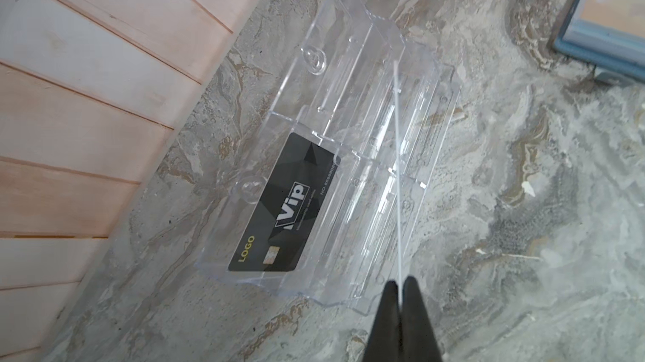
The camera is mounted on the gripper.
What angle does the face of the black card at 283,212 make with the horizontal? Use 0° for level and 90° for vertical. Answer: 79 deg
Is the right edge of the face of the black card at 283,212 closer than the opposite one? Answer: nope
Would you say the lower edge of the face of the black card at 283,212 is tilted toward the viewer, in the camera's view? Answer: nope
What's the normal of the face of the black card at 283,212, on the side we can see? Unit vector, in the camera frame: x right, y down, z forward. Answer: (0.69, 0.34, -0.64)
